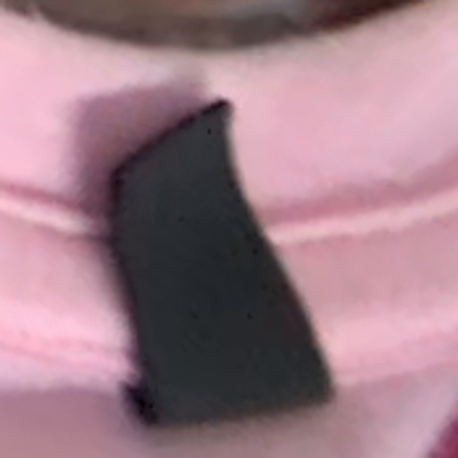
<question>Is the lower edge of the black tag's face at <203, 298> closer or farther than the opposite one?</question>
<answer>Farther</answer>
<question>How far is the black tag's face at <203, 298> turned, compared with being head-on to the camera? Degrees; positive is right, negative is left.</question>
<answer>51</answer>
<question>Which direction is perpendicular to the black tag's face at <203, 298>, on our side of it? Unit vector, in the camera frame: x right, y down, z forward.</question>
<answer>[0.76, 0.23, -0.60]</answer>
